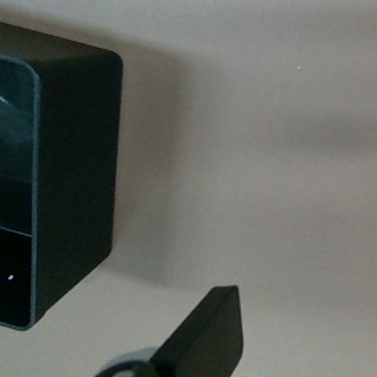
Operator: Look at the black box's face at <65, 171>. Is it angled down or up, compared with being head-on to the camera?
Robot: down
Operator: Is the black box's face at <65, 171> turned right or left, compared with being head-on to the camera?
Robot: right
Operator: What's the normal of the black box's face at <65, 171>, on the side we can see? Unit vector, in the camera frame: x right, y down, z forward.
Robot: x=0.92, y=0.21, z=-0.34
